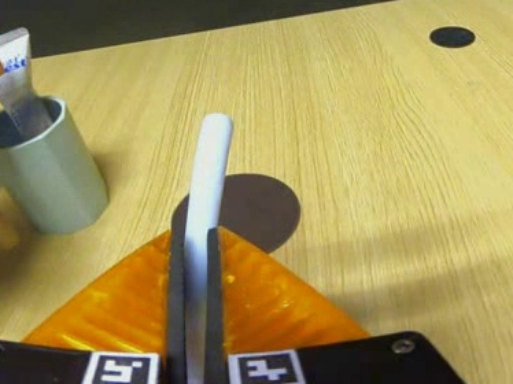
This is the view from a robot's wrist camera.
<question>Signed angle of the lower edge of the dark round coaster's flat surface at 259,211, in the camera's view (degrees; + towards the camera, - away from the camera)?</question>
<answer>39</answer>
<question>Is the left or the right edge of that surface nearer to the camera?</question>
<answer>Right</answer>
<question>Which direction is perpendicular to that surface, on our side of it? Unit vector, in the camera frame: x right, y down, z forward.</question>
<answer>x=-0.16, y=-0.65, z=-0.74</answer>
